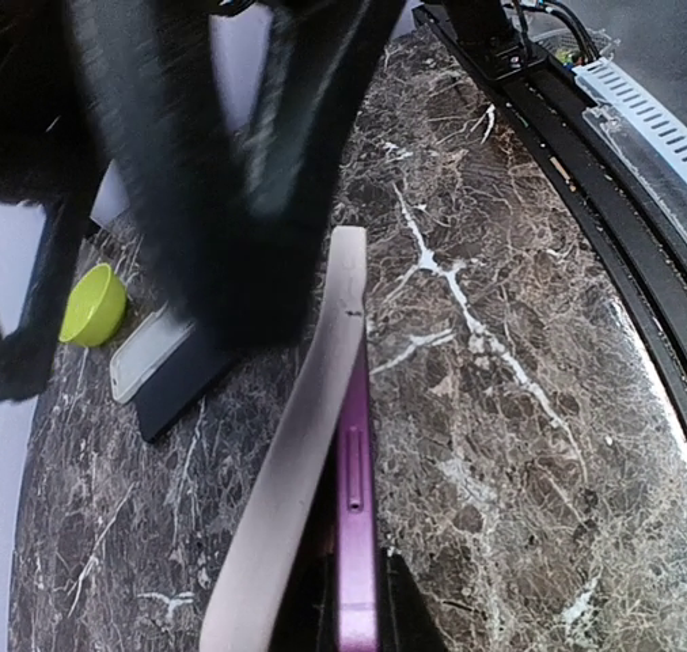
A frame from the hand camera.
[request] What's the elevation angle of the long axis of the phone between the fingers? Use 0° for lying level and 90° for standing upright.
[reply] 16 degrees
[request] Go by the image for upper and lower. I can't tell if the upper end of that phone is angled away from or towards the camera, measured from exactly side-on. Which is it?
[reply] away
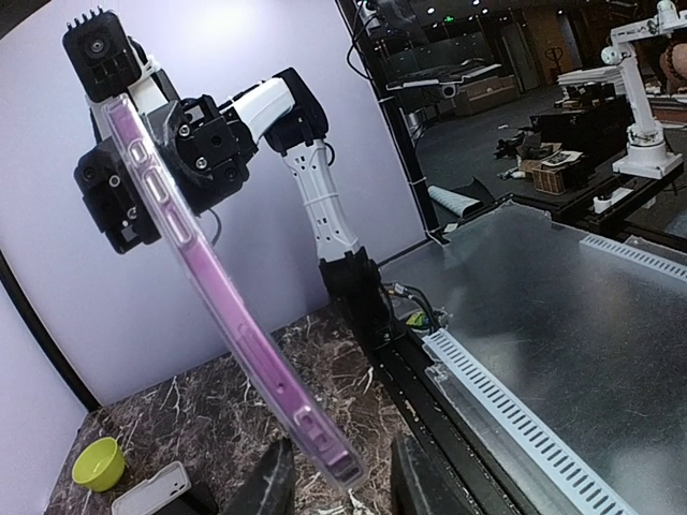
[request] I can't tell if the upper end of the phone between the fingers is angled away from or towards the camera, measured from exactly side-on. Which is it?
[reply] away
